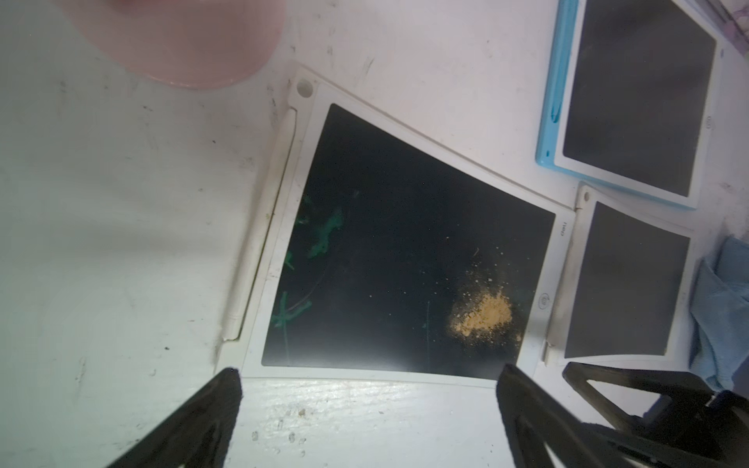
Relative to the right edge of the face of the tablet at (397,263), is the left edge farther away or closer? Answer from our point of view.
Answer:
closer
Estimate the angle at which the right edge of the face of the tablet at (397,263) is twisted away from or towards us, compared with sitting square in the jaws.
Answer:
21 deg away
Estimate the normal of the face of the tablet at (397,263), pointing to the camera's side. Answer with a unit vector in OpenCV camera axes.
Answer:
x=0.38, y=0.12, z=-0.92
